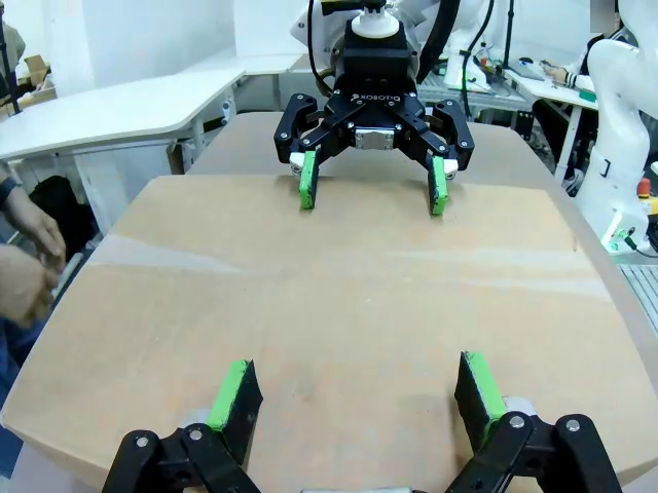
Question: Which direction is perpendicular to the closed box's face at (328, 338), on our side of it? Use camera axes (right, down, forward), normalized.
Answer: x=-0.01, y=-0.79, z=-0.62

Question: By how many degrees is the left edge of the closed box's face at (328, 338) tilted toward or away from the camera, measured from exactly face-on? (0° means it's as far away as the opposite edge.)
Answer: away from the camera by 1°

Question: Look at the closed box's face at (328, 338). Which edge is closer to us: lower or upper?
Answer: the lower edge

